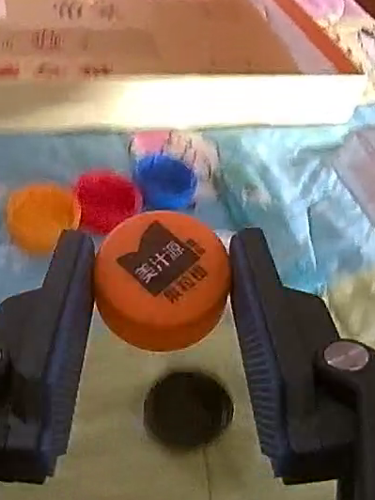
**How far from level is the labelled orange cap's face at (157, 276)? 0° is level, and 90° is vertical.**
15 deg.

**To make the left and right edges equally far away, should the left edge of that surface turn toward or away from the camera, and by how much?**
Turn it away from the camera by 1 deg.

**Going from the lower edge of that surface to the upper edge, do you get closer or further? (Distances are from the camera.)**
Further.

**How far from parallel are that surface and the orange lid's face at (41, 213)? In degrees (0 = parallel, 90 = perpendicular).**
15 deg.

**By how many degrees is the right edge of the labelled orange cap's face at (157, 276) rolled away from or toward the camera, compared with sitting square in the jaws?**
Away from the camera by 1 deg.

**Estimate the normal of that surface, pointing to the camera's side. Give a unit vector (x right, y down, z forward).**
(0.06, -0.51, -0.86)

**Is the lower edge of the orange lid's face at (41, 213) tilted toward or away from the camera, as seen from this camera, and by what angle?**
Toward the camera by 31 deg.

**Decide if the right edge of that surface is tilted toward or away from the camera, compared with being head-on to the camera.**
Away from the camera.

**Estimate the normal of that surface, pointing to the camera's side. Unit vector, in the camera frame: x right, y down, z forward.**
(0.32, -0.47, -0.82)

